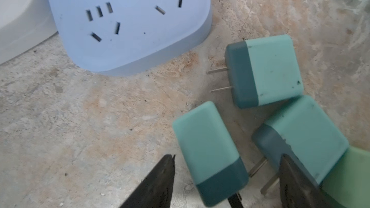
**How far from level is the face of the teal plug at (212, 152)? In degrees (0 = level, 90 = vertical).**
2°

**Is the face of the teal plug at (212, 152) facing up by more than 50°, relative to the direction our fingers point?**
no

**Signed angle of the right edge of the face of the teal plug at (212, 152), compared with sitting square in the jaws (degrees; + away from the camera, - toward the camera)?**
-1

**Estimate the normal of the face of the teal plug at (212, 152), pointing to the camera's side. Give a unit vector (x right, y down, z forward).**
x=-0.21, y=0.04, z=-0.98

